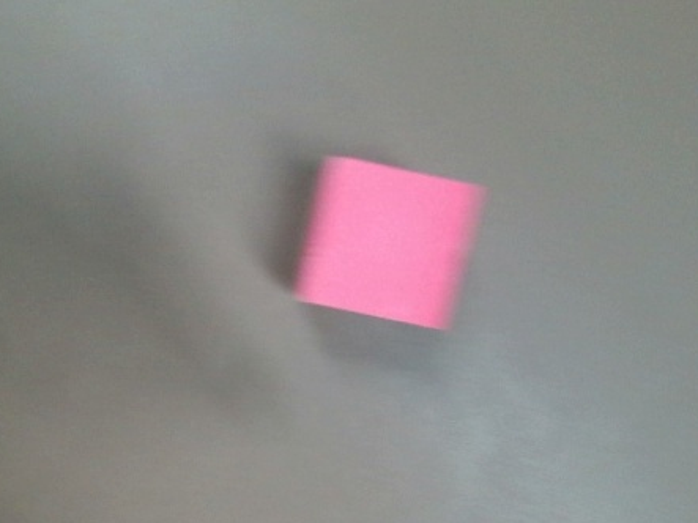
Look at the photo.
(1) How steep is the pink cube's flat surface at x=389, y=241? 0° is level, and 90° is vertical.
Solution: 1 degree
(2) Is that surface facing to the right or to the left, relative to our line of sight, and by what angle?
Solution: 10 degrees right
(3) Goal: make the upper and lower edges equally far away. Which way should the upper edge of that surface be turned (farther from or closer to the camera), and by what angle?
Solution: Turn it 4 degrees closer to the camera
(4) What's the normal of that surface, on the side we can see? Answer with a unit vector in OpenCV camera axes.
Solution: (0.10, -0.04, -0.99)
